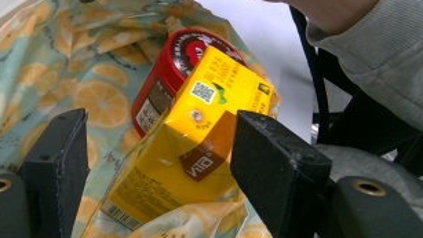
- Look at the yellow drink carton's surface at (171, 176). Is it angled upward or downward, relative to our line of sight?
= downward
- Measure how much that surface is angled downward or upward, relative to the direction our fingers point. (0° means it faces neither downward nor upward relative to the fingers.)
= 27° downward
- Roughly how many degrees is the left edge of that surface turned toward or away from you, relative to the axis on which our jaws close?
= 25° away from me
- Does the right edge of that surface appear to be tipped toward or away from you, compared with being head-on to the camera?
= toward me
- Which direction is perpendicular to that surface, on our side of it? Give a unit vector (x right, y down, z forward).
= [-0.25, 0.62, -0.75]
